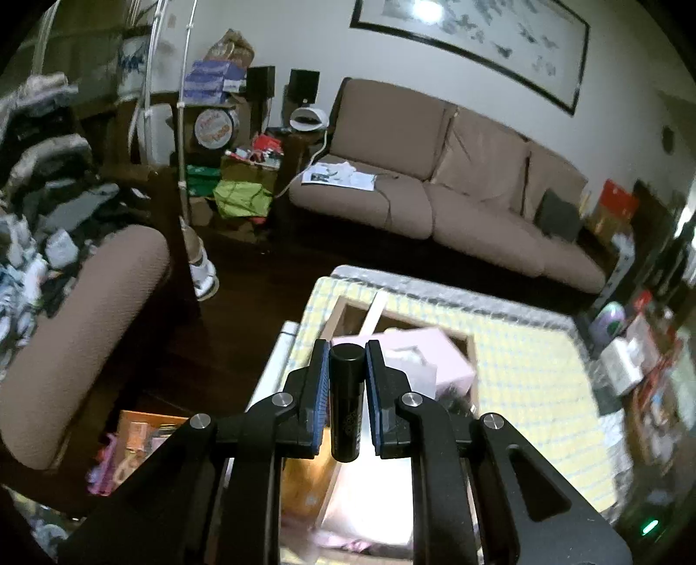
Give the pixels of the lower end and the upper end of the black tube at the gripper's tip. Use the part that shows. (344, 462) and (348, 343)
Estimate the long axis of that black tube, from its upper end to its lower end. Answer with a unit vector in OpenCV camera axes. [-0.02, 0.96, 0.27]
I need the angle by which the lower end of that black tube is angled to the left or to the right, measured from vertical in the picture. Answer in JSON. {"direction": "left", "degrees": 2}
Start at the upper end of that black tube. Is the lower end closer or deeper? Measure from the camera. deeper
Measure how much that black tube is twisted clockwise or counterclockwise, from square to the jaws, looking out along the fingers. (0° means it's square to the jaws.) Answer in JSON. {"direction": "CW", "degrees": 1}
